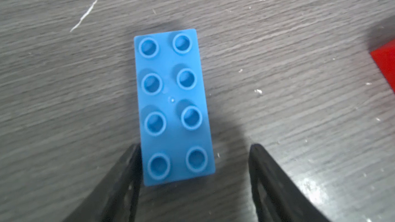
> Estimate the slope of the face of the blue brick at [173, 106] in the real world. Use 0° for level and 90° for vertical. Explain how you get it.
Normal (right, down, forward): x=0.05, y=0.08, z=-1.00
Up: x=0.08, y=0.06, z=-0.99
Result: 2°
